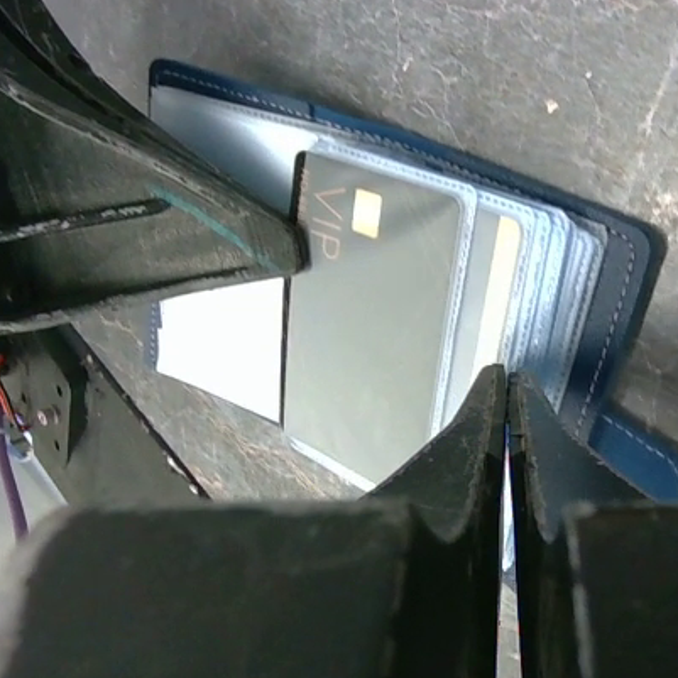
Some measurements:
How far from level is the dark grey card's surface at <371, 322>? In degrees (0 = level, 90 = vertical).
6°.
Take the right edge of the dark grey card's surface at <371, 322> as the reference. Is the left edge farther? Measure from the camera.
Yes.
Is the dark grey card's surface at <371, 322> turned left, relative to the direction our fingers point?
Yes.
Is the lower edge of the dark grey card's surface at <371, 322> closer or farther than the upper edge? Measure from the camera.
Farther.
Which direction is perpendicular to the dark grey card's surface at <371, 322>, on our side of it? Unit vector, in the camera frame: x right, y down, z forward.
[-0.69, 0.28, -0.66]
